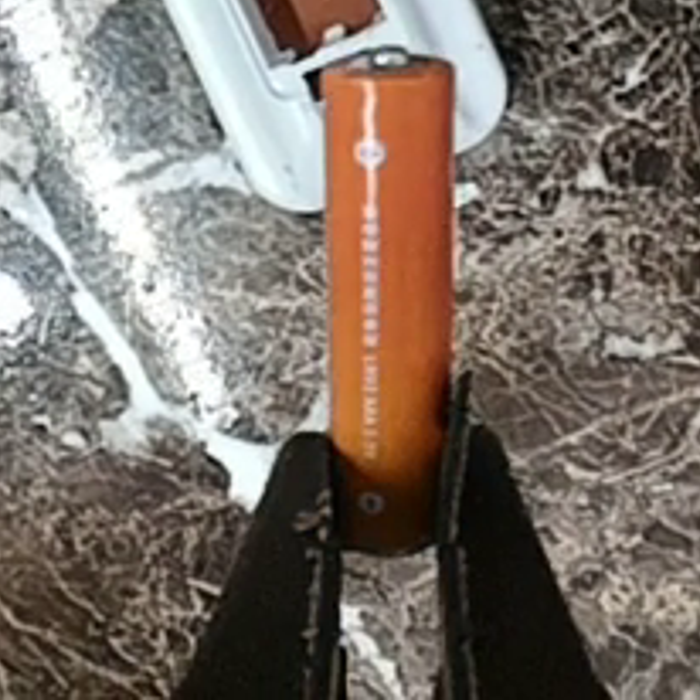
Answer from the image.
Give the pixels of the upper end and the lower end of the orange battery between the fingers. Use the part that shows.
391,49 and 386,552
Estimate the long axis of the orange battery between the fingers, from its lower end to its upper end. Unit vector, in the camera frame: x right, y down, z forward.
(0.00, -0.93, -0.37)
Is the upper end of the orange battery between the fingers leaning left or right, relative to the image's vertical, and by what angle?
Right by 1°
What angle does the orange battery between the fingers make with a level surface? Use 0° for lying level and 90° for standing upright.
5°
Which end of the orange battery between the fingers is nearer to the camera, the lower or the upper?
The upper end
